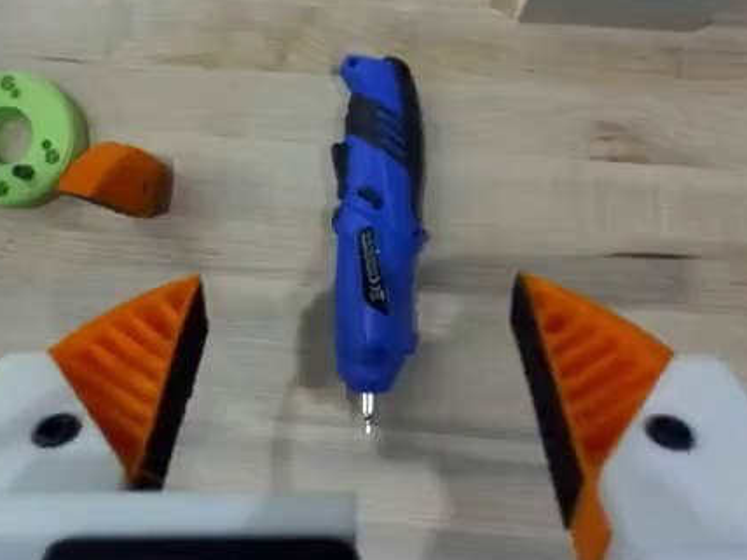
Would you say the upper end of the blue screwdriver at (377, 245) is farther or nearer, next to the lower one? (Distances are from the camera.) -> Farther.
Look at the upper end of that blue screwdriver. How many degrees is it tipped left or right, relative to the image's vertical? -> Right by 3°.
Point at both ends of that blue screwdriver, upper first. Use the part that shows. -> (388, 55) and (367, 433)
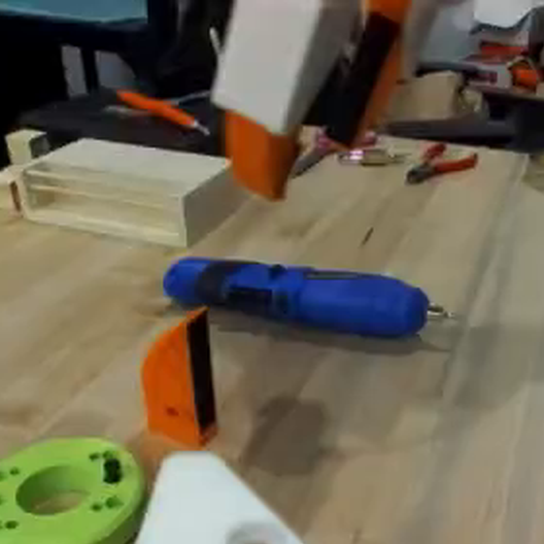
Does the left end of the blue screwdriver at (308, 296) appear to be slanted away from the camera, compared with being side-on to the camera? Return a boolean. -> True
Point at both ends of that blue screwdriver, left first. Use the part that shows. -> (164, 276) and (449, 316)
